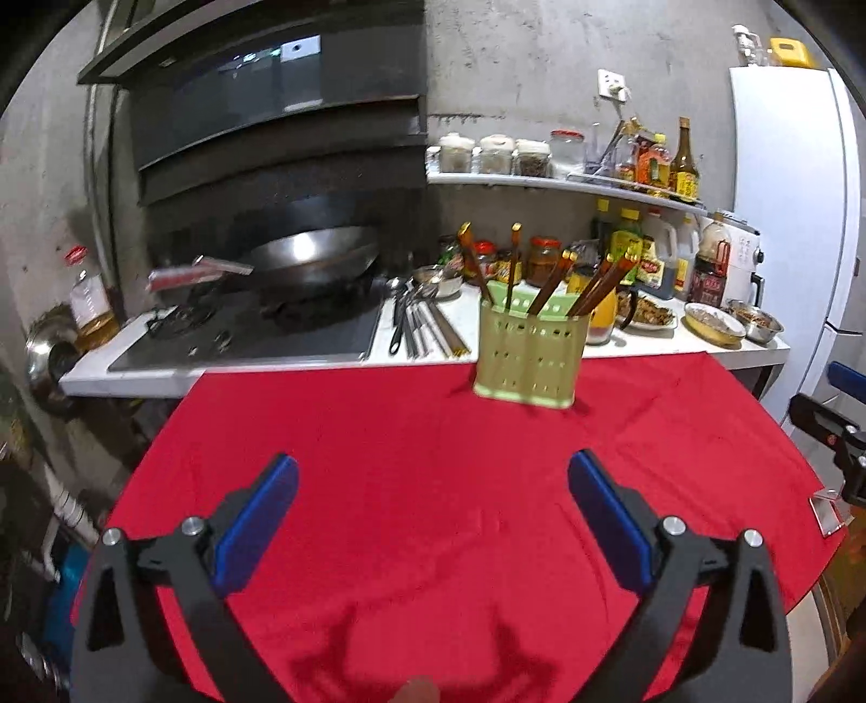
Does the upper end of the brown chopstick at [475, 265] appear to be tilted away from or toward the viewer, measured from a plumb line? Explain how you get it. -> Ends: upper [458, 224]; lower [490, 306]
Axis, lower to upper (right, down, forward): (-0.35, -0.48, -0.81)
Up: (-0.02, -0.86, -0.51)
Result: Toward.
